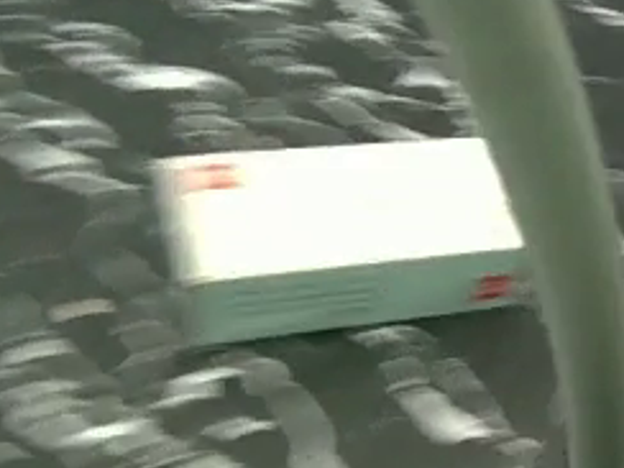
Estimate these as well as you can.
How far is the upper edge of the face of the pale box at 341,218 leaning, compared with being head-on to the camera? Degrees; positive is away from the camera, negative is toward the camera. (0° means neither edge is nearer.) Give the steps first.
Normal (right, down, forward): (0.05, -0.71, -0.70)
Result: 46
